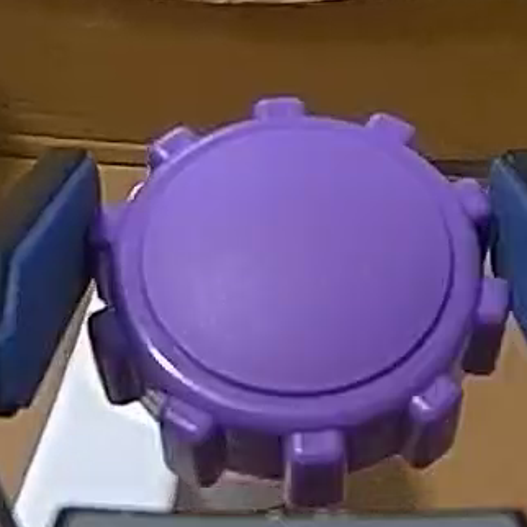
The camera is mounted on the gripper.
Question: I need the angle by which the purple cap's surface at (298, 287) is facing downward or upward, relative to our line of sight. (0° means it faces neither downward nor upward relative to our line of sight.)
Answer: Upward by 26 degrees.

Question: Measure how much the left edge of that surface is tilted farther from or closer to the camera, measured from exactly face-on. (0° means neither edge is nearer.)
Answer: 0 degrees.

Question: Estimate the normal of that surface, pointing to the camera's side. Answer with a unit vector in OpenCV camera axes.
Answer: (-0.02, -0.46, -0.89)

